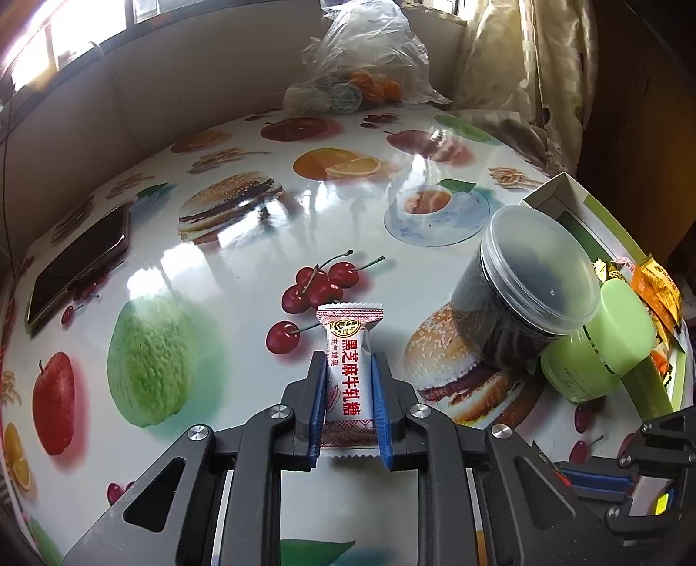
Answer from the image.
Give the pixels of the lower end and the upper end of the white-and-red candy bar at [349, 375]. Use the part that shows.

[351, 446] and [346, 303]

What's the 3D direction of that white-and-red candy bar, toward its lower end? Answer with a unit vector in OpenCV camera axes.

x=0.03, y=0.82, z=-0.58

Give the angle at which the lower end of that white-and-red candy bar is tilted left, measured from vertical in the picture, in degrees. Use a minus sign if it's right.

-2

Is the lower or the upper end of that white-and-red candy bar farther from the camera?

upper

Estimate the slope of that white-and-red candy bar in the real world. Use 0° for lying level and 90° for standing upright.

1 degree

